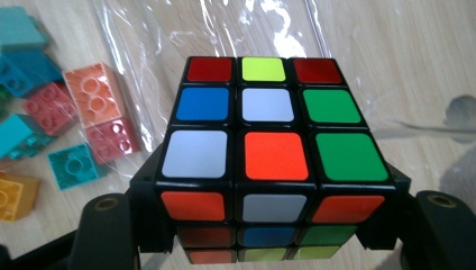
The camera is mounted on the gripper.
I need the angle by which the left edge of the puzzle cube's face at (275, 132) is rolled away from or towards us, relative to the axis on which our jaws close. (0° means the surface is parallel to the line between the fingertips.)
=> Towards us by 1 degree
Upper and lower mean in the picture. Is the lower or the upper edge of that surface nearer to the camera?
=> The lower edge
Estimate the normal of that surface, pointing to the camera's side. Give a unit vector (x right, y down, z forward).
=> [0.02, -0.64, -0.77]
